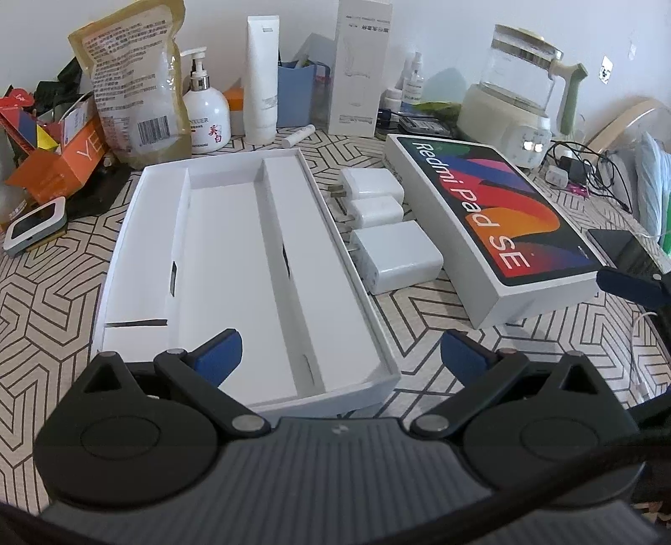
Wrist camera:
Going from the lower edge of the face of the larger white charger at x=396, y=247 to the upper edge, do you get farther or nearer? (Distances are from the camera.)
farther
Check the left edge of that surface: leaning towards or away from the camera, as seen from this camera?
towards the camera
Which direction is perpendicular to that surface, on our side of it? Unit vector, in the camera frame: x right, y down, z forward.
x=0.11, y=-0.64, z=-0.76
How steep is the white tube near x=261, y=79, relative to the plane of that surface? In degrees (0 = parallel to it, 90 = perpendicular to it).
85 deg
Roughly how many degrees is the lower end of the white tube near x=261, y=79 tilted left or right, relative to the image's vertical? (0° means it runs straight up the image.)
2 deg left
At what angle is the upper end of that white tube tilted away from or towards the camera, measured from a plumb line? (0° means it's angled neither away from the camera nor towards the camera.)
3 deg away from the camera
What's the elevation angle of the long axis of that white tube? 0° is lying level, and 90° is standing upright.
87 deg
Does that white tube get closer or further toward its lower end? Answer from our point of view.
further
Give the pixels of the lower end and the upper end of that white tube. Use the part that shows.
x=260, y=144 and x=265, y=15
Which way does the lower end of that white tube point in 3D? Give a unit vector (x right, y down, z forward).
x=-0.10, y=0.71, z=0.70
